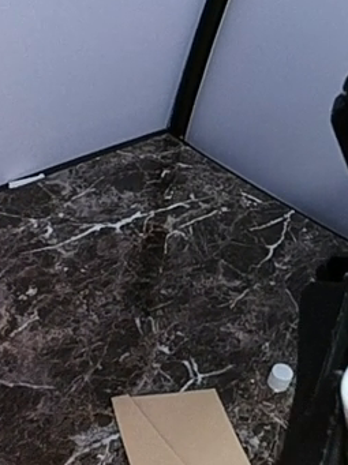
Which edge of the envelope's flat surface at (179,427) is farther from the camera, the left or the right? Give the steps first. Normal (right, down, forward): [0.21, -0.78, -0.58]
Result: Right.
